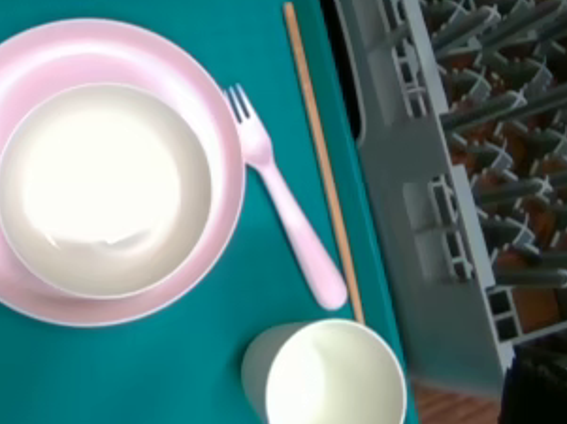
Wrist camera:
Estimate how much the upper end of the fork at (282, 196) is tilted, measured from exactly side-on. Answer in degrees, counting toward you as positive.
2
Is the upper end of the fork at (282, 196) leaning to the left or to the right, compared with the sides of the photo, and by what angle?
to the left by 26°
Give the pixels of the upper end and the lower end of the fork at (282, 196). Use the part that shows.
(228, 88) and (338, 308)
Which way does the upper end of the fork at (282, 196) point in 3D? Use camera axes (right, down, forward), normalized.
(-0.44, -0.90, -0.06)
